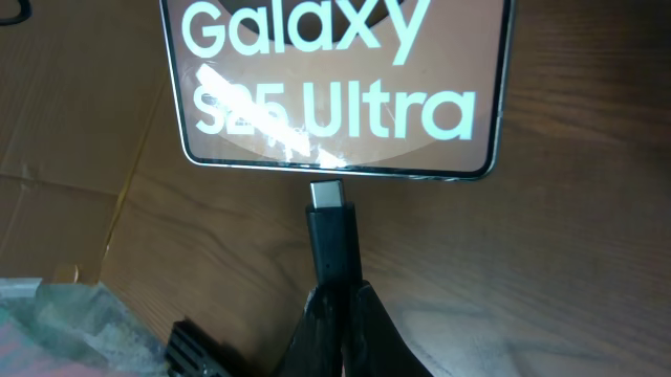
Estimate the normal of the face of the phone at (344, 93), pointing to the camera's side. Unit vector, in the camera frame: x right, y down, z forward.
(-0.25, 0.33, -0.91)
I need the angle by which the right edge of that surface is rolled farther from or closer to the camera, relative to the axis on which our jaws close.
15 deg closer
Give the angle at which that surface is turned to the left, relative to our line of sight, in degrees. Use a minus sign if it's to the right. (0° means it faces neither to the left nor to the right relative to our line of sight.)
13
